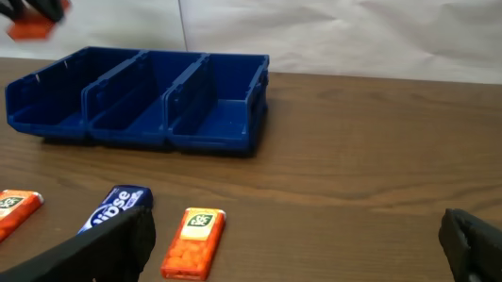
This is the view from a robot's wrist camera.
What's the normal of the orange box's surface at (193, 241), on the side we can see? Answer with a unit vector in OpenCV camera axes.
x=-0.08, y=-0.79, z=-0.60
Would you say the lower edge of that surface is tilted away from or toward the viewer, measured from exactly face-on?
toward the viewer
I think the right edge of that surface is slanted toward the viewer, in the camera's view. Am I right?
yes
